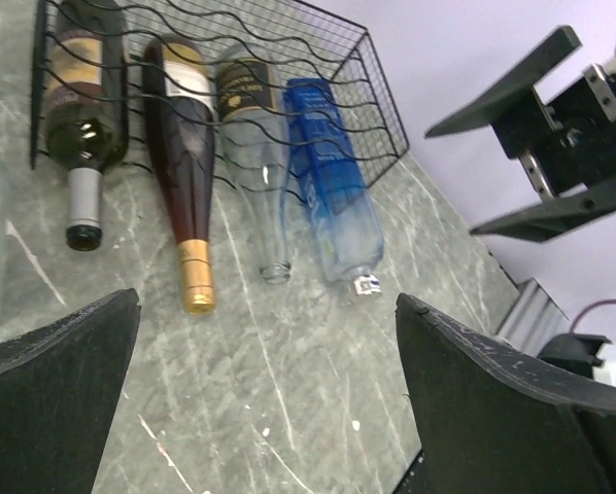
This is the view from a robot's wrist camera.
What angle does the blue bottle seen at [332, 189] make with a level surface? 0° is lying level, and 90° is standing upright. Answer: 1 degree
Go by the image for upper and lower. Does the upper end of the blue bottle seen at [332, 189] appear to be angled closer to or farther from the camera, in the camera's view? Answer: farther
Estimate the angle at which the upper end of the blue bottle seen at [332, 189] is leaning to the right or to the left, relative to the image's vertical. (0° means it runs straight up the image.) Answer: left by 17 degrees
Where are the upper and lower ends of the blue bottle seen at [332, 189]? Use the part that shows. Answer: [298, 77] and [365, 296]
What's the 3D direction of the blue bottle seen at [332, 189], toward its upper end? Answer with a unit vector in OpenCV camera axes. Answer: (-0.23, -0.88, 0.41)
